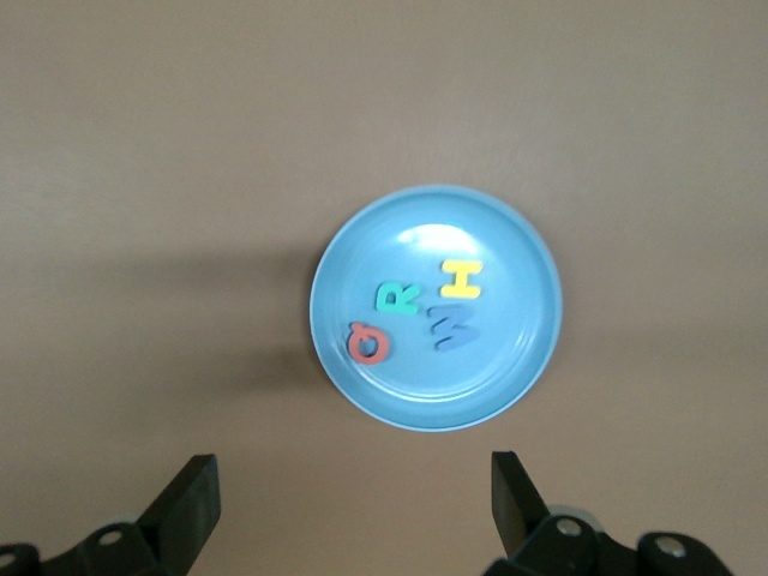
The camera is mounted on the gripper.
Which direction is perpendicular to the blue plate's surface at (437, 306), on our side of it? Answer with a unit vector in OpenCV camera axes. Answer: [-0.01, 0.14, -0.99]
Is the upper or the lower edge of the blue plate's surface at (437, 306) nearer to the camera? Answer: the upper edge
